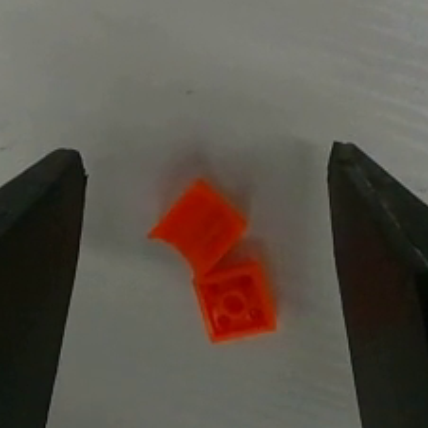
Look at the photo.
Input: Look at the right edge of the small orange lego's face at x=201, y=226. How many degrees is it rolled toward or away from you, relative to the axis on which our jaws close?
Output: Toward by 11°.
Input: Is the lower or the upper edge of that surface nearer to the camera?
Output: Upper.
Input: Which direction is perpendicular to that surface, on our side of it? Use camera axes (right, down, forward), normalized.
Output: [-0.22, 0.18, -0.96]
